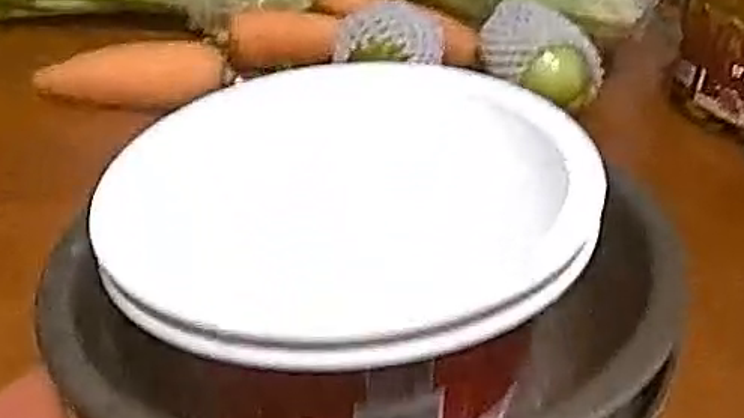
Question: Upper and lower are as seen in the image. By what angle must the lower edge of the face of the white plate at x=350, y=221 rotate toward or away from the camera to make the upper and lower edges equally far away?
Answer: turn it away from the camera by 55 degrees

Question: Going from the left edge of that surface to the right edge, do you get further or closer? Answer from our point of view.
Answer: closer

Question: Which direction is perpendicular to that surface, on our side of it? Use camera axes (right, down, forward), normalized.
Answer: (-0.07, -0.82, -0.56)

